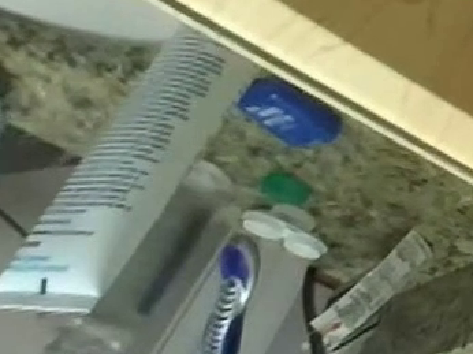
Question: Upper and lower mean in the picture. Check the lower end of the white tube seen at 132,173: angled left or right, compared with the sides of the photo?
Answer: Left.

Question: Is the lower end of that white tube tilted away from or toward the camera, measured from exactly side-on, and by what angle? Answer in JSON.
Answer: {"direction": "toward", "degrees": 19}

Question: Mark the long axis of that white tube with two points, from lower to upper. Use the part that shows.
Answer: 37,317 and 217,43

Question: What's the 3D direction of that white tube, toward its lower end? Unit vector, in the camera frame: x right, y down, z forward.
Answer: x=-0.40, y=0.85, z=-0.34

